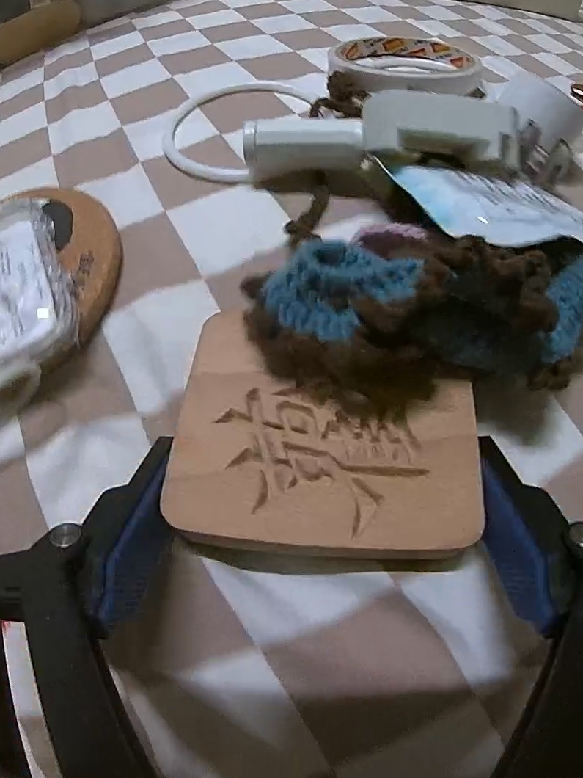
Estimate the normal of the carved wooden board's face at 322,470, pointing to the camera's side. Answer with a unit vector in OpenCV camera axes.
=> [-0.02, -0.47, -0.88]
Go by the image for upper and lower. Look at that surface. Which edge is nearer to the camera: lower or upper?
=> lower
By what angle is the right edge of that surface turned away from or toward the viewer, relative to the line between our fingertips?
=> 1° away
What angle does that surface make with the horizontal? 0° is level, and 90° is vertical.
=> 4°
